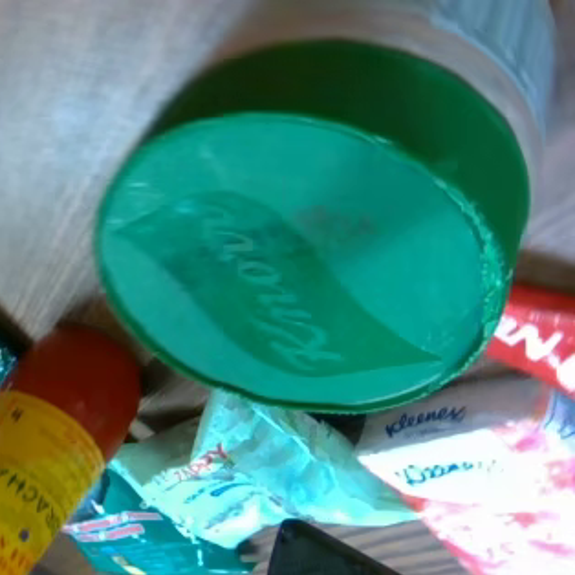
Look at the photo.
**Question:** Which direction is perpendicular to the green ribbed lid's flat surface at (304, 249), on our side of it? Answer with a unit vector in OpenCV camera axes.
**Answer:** [-0.24, 0.64, -0.73]

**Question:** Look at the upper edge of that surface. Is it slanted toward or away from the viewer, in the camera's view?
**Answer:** toward

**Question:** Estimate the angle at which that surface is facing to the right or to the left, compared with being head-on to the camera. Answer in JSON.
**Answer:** {"direction": "left", "degrees": 16}

